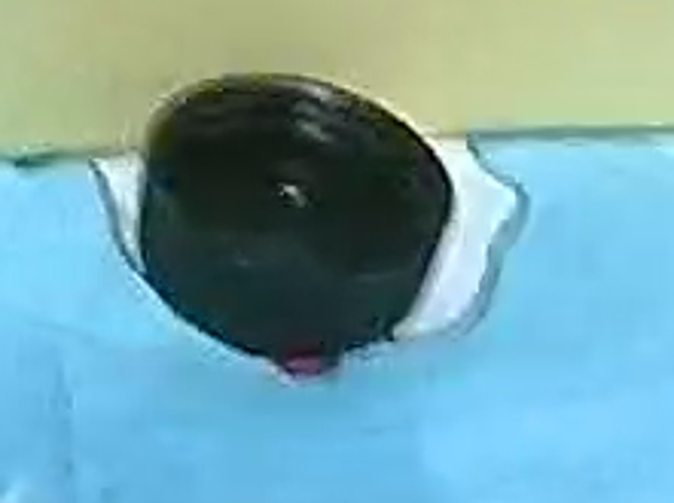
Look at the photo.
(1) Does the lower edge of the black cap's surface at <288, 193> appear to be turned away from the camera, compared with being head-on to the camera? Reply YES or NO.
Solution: NO
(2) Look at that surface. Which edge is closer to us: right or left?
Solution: the left edge
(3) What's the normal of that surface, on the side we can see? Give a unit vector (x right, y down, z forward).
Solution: (0.25, -0.62, -0.74)
